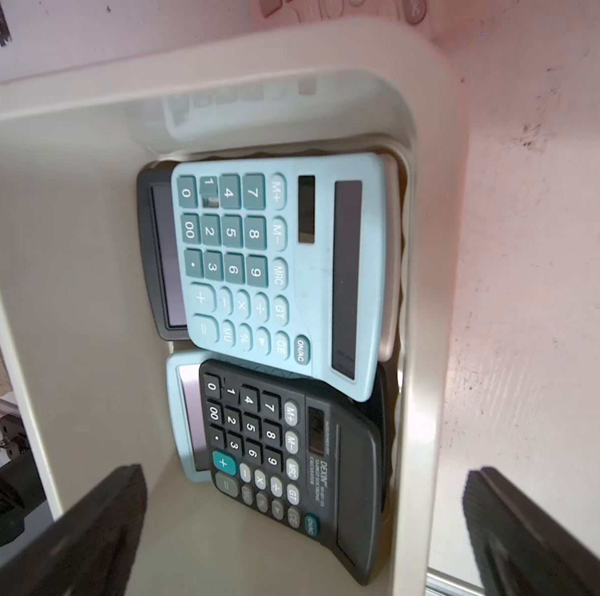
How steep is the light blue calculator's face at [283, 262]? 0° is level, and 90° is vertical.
7 deg

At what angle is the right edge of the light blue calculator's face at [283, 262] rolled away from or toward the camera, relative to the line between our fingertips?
24 deg toward the camera

